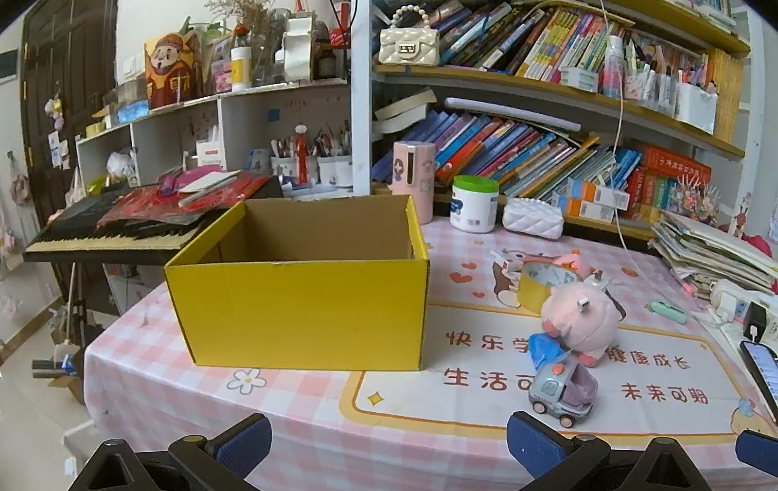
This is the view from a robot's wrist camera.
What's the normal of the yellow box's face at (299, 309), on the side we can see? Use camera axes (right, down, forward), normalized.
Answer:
[0.01, 0.39, -0.92]
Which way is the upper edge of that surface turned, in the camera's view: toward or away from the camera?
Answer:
toward the camera
